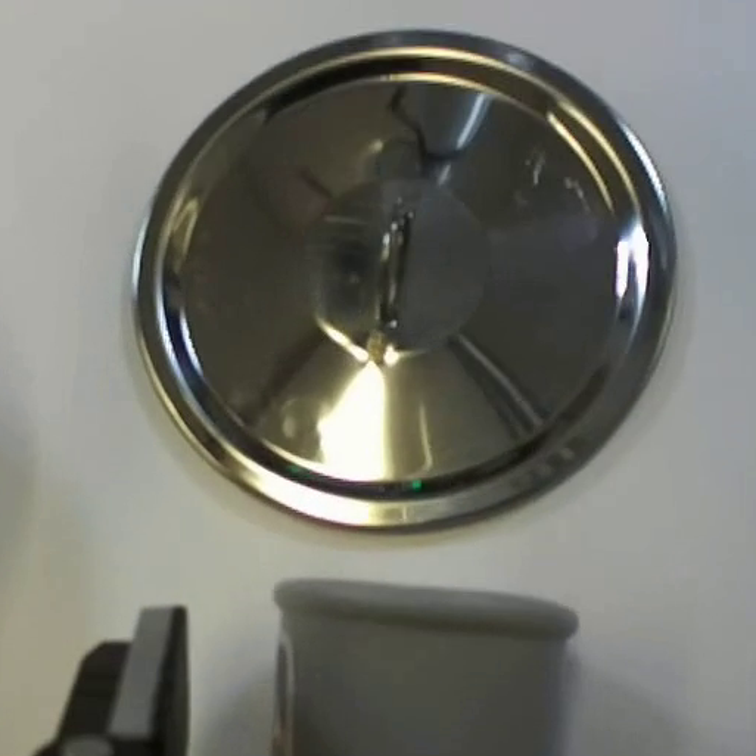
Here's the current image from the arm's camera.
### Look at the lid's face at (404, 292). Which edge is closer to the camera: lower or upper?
the lower edge

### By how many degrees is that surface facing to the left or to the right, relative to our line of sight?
to the left by 4 deg

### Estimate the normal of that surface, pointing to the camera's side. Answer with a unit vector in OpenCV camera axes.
x=-0.09, y=-0.34, z=-0.94

